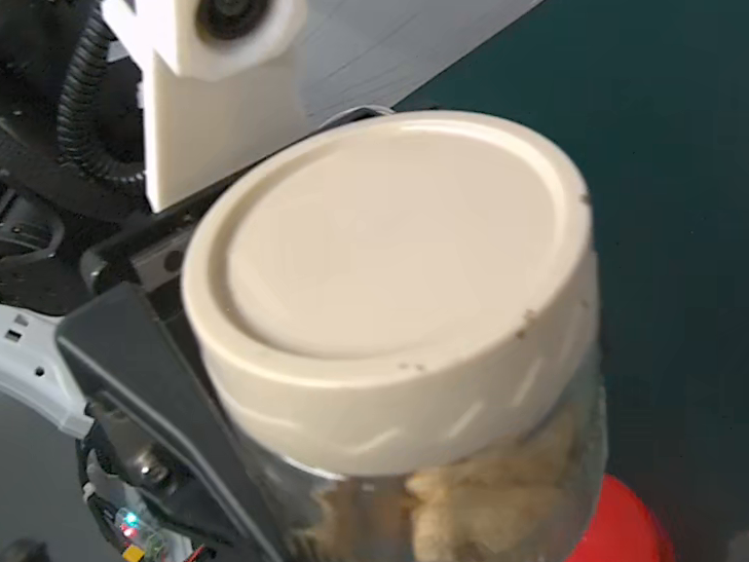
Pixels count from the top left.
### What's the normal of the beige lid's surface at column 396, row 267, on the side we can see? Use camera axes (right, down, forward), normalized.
[-0.23, -0.64, -0.73]

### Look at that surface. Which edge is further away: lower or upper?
Upper.

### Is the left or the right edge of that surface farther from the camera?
Left.

